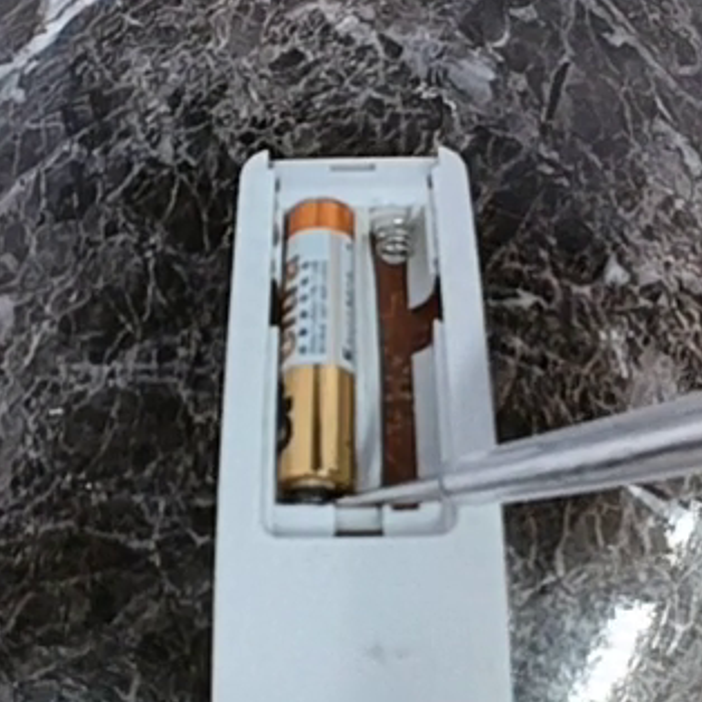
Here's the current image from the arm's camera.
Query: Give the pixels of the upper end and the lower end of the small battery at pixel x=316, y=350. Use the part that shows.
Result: x=317, y=199 and x=317, y=502
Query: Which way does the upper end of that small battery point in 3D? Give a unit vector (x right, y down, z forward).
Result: (-0.02, -0.90, 0.44)
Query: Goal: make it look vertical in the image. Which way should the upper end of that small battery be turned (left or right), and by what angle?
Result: 0 degrees
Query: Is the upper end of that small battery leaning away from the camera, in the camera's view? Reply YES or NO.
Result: YES
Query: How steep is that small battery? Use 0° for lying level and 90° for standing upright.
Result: 12 degrees
